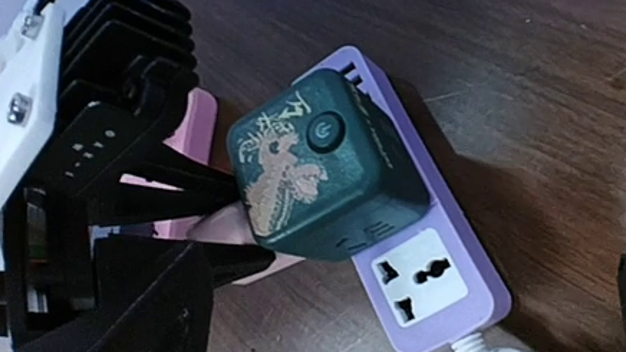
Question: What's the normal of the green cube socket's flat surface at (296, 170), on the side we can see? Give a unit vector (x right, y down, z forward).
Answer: (-0.49, -0.17, -0.86)

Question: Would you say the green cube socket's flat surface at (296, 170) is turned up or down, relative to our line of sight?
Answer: up

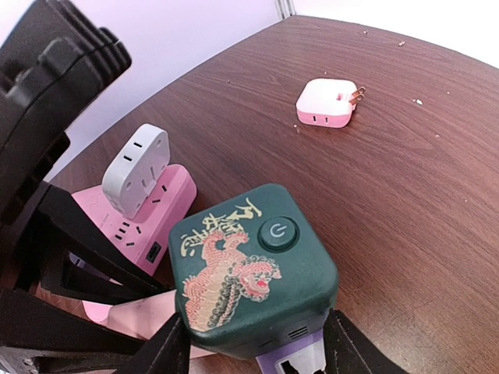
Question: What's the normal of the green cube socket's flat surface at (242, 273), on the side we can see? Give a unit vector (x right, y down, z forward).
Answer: (-0.22, -0.64, -0.74)

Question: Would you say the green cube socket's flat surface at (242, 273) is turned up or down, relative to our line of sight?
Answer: up

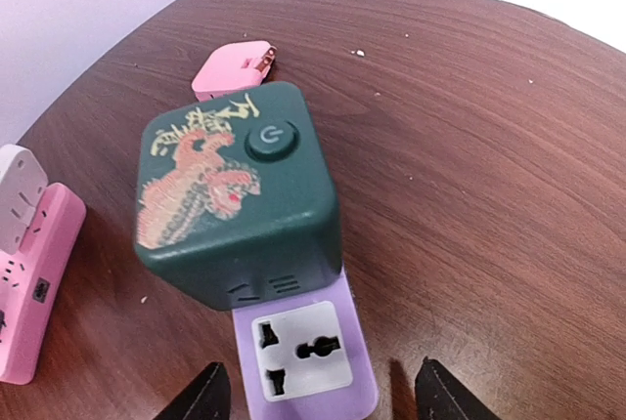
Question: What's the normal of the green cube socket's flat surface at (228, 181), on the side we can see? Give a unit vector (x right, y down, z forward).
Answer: (-0.09, -0.47, -0.88)

